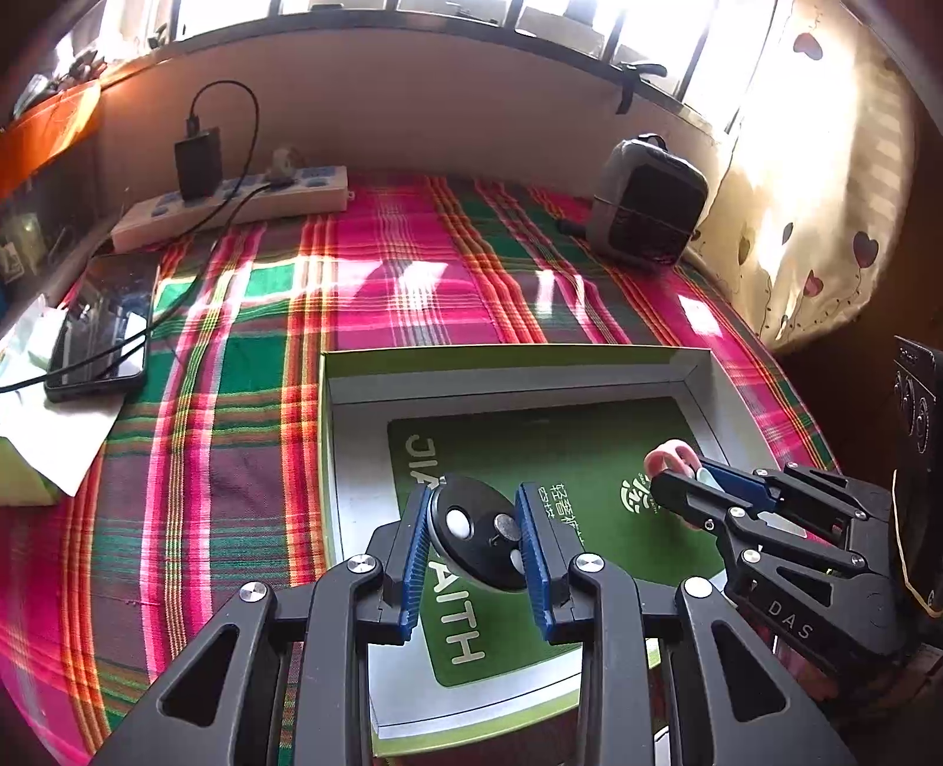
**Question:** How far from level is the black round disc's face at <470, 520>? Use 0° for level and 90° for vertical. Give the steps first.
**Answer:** Normal (right, down, forward): [0.39, -0.77, -0.50]
Up: [0.21, -0.64, -0.74]
Result: 19°

